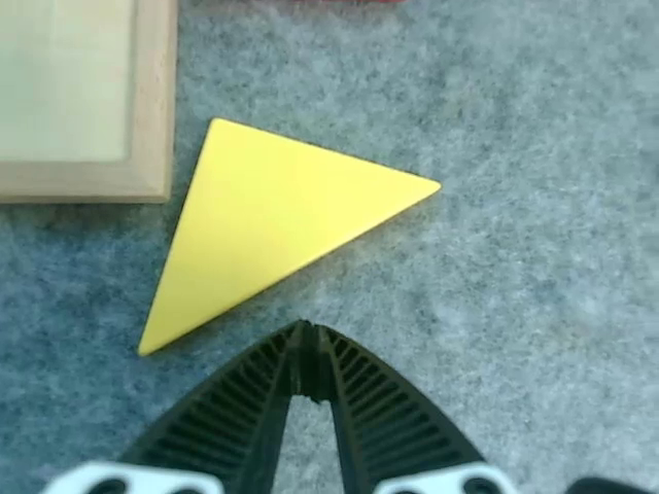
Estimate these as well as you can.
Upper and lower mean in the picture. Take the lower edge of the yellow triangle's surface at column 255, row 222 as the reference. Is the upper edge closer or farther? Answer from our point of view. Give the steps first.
Normal (right, down, forward): [0.03, -0.15, -0.99]
Result: farther

